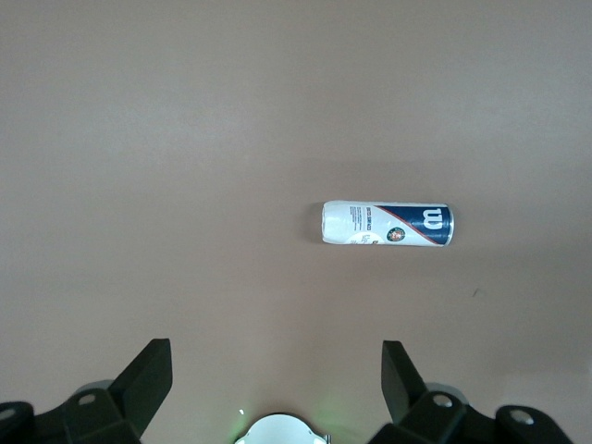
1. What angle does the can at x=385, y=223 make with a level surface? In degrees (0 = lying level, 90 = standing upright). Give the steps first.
Ends: right x=453, y=228; left x=322, y=219
Axis, left to right (right, down, forward): (1.00, 0.06, 0.08)
Up: (-0.01, 0.17, -0.99)
Result: 4°.
